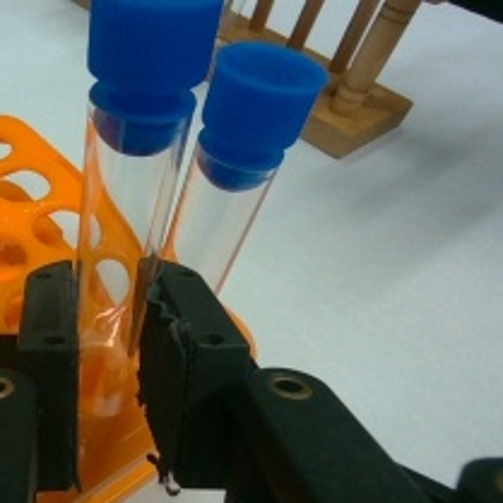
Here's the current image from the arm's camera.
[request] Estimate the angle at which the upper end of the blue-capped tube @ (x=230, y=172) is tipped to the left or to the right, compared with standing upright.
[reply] 0°
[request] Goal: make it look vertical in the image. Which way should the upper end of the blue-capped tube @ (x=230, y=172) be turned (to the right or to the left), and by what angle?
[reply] Turn it 22° to the left
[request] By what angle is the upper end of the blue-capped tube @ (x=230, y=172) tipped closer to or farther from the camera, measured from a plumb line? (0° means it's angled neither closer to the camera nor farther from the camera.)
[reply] 4° closer to the camera
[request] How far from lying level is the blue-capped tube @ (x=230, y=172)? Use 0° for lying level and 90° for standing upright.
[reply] 86°
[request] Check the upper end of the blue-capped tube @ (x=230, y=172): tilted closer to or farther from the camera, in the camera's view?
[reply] Closer to the camera
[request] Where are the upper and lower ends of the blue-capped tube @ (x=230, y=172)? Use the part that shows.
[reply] (x=280, y=46) and (x=187, y=282)
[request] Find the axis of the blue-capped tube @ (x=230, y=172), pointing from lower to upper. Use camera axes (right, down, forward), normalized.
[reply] x=0.31, y=-0.65, z=-0.69
